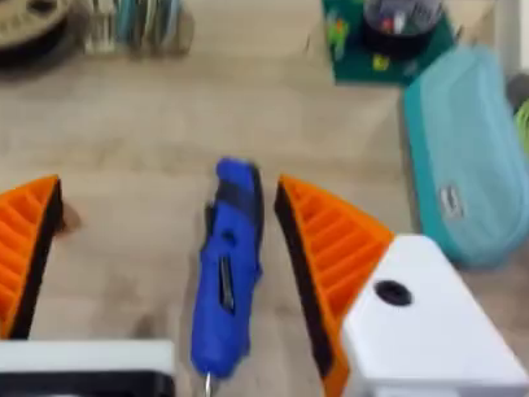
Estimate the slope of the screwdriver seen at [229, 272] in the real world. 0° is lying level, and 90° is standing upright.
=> 2°
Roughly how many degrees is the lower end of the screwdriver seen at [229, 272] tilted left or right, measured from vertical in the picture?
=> 8° left
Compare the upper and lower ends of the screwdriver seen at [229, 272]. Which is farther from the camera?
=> The upper end
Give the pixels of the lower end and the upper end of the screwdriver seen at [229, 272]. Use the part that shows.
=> [212, 396] and [244, 160]
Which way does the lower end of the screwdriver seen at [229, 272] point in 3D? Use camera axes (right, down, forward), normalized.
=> x=-0.09, y=0.85, z=-0.52
